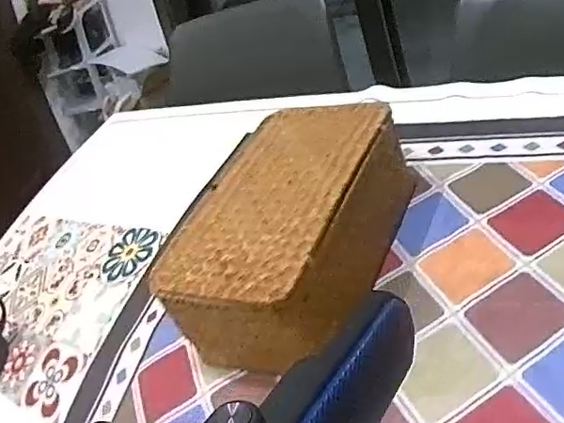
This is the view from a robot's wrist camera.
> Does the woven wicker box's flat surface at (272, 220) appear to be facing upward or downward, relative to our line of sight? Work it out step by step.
Normal (right, down, forward): [-0.39, -0.75, -0.53]
Result: up
